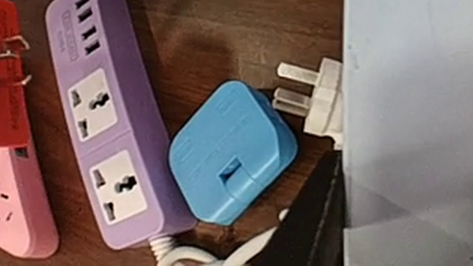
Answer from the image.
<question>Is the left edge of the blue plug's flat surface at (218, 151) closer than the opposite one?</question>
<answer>No.</answer>
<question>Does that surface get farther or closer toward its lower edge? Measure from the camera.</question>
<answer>Closer.</answer>
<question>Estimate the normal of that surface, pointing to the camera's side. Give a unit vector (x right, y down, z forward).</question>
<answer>x=-0.64, y=-0.22, z=-0.73</answer>
